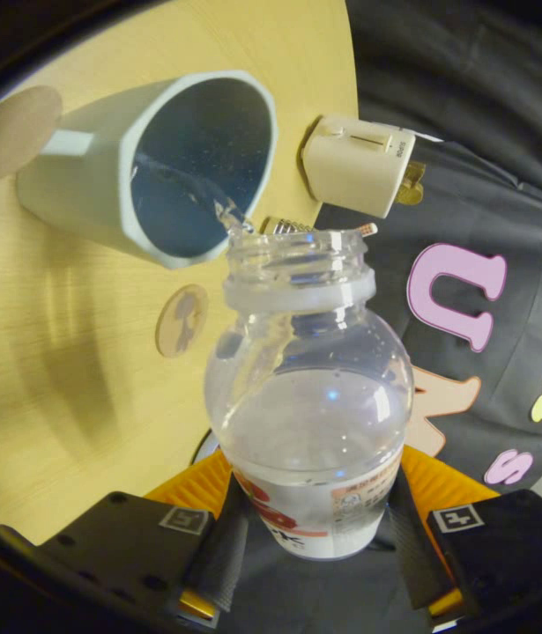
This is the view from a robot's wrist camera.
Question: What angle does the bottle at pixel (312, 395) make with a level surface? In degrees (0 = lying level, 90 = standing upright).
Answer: 24°

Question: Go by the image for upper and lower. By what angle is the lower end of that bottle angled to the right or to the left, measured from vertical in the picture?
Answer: 7° right

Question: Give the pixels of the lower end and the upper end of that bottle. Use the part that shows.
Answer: (335, 559) and (294, 227)

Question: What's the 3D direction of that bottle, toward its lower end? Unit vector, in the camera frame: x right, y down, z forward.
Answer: [0.09, 1.00, 0.01]

